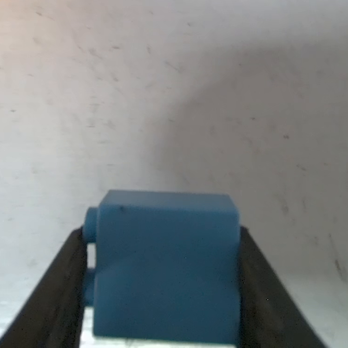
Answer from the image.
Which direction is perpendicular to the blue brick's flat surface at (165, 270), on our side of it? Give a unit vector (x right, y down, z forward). (0.00, 0.14, -0.99)
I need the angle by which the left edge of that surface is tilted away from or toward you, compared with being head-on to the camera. away from me by 2°
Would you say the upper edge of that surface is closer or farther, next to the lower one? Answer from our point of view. closer
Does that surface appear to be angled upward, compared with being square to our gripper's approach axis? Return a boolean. true
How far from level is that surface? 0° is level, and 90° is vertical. 2°
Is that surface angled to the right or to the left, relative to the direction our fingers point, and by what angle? to the left by 4°
